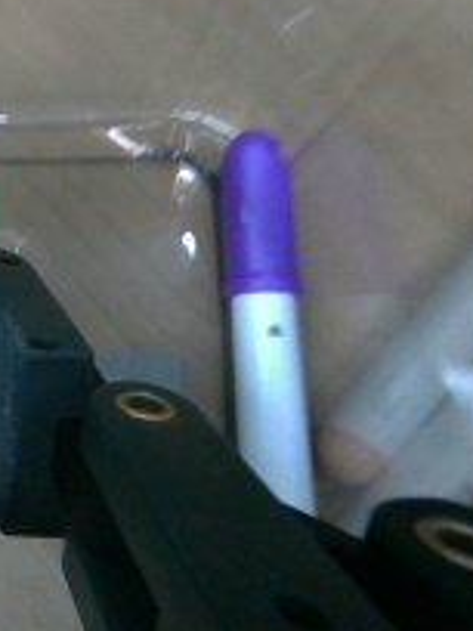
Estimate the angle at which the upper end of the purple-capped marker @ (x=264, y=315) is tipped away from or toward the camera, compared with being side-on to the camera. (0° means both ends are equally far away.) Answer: away by 12°
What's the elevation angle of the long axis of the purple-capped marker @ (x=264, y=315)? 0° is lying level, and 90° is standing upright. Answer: 1°
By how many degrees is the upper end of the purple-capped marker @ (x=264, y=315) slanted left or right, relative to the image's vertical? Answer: left by 6°
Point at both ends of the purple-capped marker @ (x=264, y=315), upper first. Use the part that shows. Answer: (x=246, y=131) and (x=283, y=509)
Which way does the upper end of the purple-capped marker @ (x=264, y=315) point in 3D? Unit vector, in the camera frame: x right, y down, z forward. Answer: [-0.06, -0.98, 0.20]
